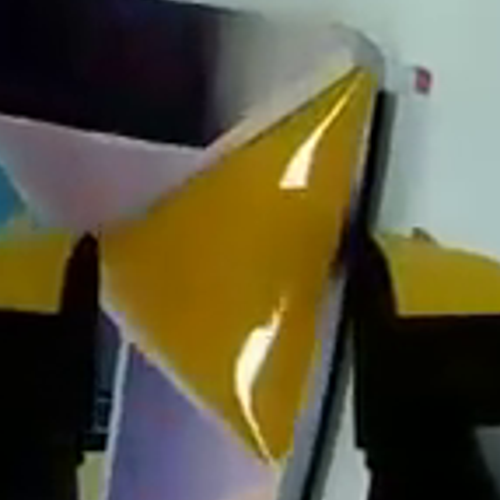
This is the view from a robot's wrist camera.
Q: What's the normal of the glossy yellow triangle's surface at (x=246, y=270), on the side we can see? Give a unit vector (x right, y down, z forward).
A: [0.09, 0.23, -0.97]
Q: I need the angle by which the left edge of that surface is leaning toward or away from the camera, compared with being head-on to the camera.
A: 5° toward
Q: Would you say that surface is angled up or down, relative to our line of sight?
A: down
